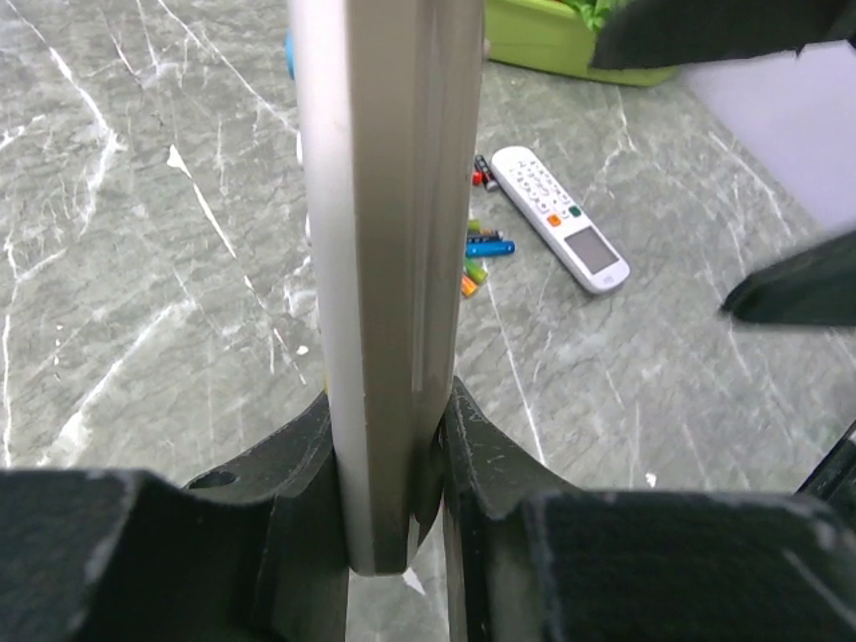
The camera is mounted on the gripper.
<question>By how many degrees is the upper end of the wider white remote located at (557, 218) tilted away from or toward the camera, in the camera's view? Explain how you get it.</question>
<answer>Ends: upper (499, 149); lower (614, 288)
Axis, lower to upper (right, down, forward): [-0.56, -0.79, 0.24]
Result: 15° away</answer>
